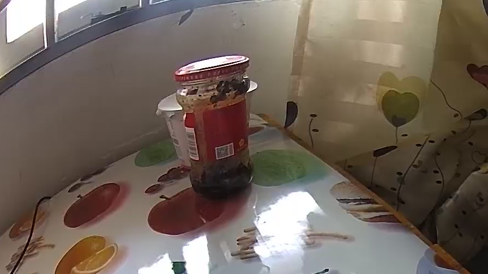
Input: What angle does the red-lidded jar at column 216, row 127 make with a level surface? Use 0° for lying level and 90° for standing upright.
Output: 87 deg
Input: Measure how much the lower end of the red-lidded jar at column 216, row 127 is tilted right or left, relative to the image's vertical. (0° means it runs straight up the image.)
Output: 3 deg right
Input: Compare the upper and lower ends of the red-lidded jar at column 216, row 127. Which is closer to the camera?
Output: upper
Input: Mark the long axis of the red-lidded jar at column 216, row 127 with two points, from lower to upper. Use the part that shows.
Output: column 222, row 198 and column 215, row 57
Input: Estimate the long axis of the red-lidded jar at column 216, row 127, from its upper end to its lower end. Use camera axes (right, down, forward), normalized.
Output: [0.06, 0.93, 0.36]
